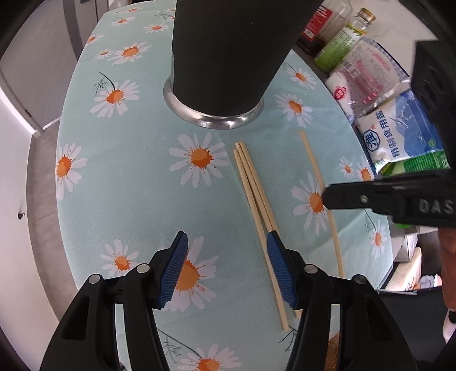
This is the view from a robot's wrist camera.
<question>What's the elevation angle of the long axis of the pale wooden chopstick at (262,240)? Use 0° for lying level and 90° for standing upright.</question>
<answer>0°</answer>
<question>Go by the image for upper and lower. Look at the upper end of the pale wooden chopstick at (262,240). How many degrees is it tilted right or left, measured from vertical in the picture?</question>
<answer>Left by 16°</answer>
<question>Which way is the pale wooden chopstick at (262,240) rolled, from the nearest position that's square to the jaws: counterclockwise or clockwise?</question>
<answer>Counterclockwise</answer>
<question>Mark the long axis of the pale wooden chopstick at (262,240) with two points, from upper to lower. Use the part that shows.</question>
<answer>(234,149) and (286,330)</answer>
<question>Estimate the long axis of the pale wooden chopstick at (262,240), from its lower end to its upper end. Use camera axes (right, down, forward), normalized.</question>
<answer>x=-0.27, y=-0.94, z=0.21</answer>
